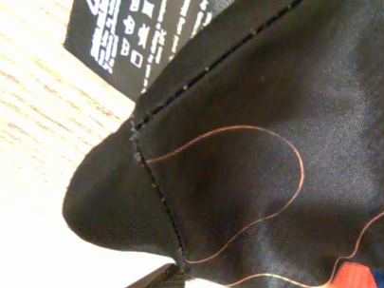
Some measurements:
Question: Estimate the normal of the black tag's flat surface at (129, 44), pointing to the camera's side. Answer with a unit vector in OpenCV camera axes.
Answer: [-0.34, 0.34, -0.88]

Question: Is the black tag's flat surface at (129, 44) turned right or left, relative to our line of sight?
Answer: left

